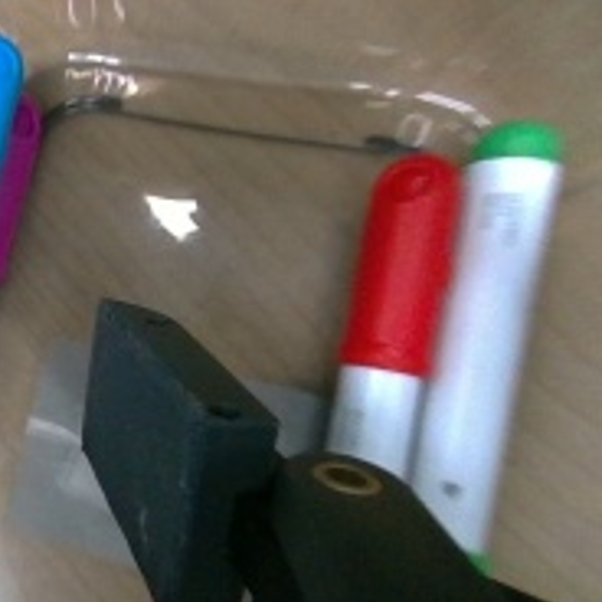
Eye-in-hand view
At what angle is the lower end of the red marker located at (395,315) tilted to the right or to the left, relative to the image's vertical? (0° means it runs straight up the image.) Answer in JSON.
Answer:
{"direction": "left", "degrees": 11}
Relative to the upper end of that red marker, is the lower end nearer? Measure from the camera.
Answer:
Yes
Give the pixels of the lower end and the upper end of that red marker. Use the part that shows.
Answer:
(366,468) and (426,155)
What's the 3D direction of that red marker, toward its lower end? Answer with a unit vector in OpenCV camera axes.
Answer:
(-0.16, 0.97, -0.19)
